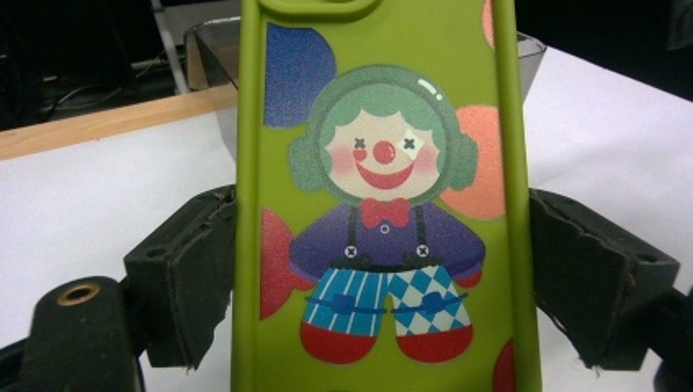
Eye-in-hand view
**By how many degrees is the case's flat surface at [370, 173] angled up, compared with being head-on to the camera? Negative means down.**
10

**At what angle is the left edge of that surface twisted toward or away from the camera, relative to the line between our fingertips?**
1° away from the camera

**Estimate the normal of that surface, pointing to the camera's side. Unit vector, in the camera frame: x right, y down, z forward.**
x=-0.02, y=-0.12, z=-0.99

